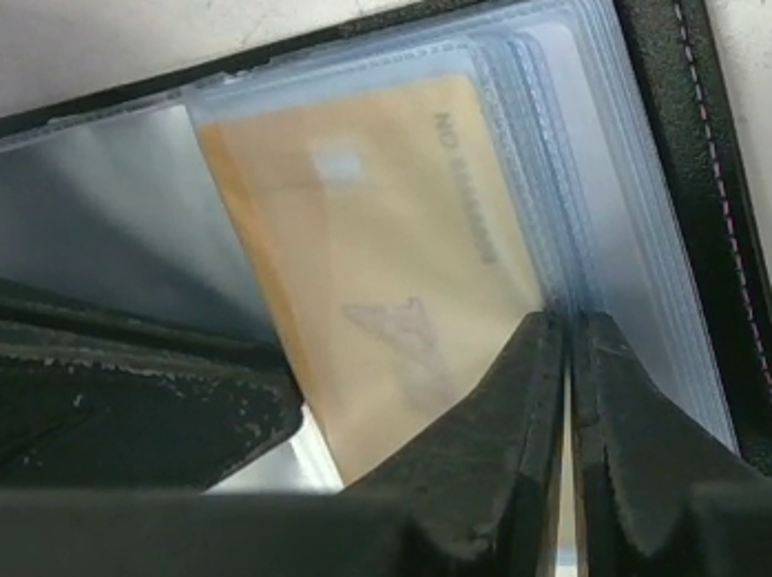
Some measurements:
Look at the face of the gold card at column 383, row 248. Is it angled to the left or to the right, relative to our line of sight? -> to the left
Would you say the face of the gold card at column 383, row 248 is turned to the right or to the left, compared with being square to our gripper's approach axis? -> to the left
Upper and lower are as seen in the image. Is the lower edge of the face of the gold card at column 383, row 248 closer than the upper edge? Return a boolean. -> false
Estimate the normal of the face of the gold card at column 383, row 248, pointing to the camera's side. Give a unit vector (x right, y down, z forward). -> x=-0.47, y=0.39, z=-0.79
